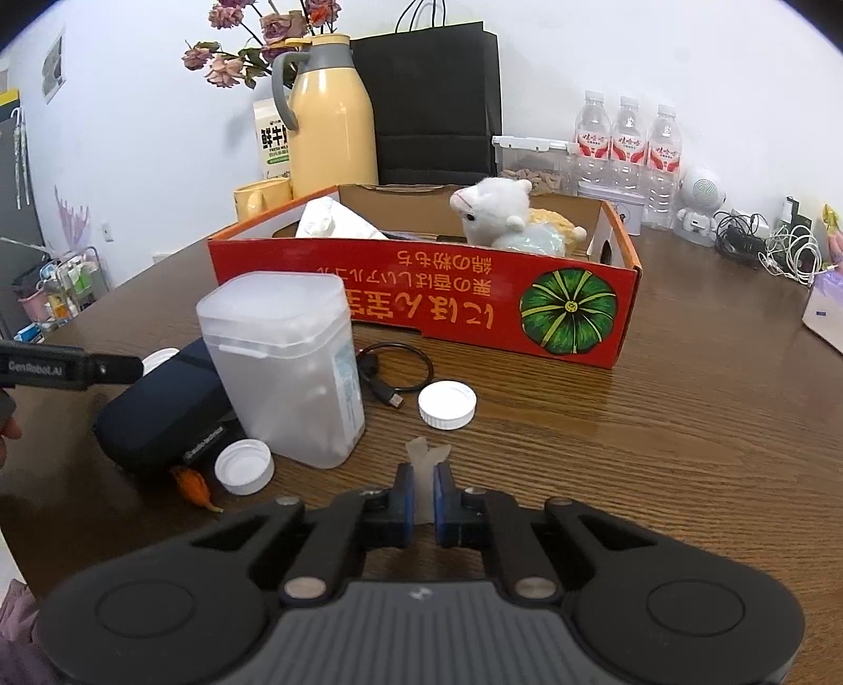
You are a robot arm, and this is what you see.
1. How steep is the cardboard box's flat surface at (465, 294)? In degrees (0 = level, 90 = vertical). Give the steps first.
Normal (right, down, forward): (-0.33, 0.55, -0.77)
Up: (-0.04, -0.85, -0.53)
Result: 87°
